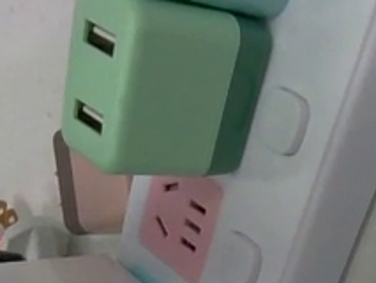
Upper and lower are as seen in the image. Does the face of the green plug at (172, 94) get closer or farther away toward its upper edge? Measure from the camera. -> Closer
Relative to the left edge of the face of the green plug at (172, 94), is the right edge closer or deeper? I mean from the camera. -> Deeper
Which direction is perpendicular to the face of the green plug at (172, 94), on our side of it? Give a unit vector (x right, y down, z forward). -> x=0.55, y=0.36, z=-0.76
